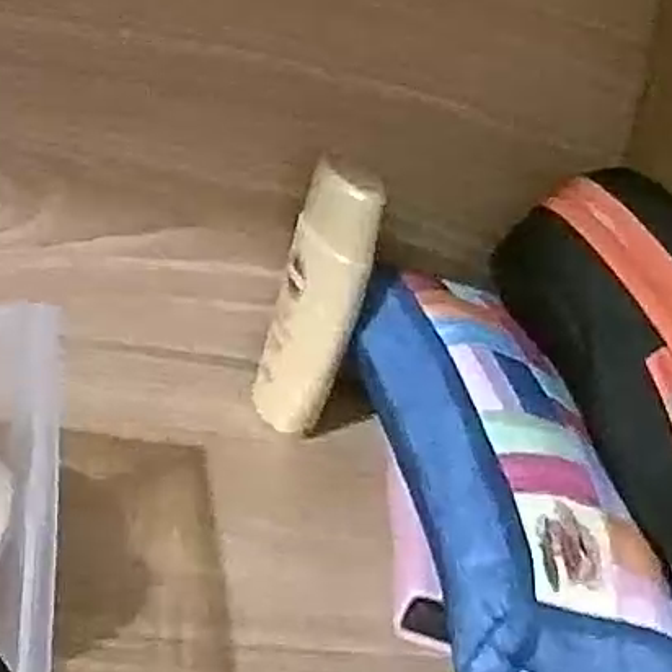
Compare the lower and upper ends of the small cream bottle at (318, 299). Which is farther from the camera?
The lower end
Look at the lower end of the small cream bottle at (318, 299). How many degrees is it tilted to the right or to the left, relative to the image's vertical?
15 degrees to the left
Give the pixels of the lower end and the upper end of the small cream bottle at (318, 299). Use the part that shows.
(279, 430) and (350, 166)
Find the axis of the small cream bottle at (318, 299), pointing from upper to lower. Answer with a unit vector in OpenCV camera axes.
x=-0.29, y=0.86, z=0.42
